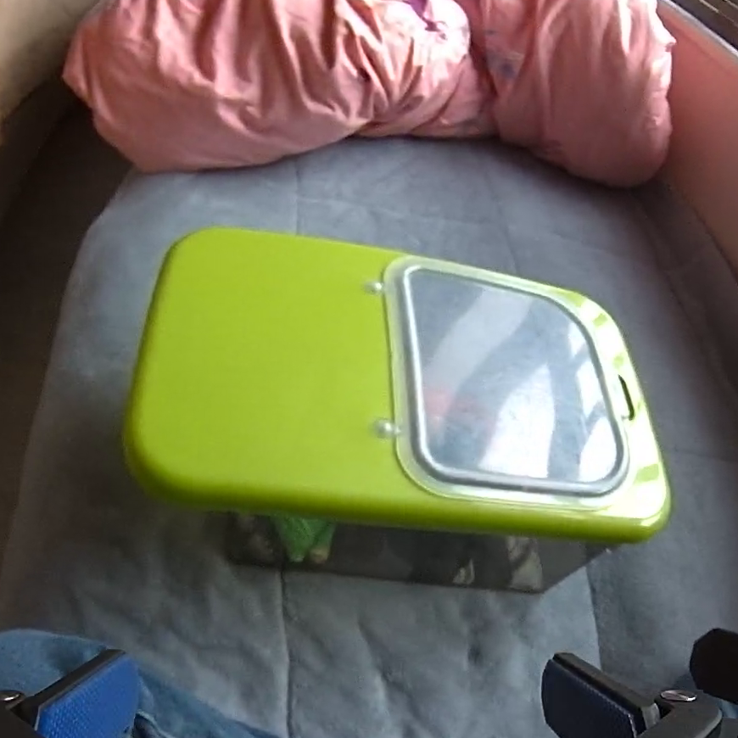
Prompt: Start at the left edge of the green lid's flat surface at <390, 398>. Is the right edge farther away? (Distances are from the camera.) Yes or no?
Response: yes

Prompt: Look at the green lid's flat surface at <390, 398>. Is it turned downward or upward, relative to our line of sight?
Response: upward

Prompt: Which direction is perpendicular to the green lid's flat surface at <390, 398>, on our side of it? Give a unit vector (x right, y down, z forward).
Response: x=0.25, y=-0.62, z=-0.75

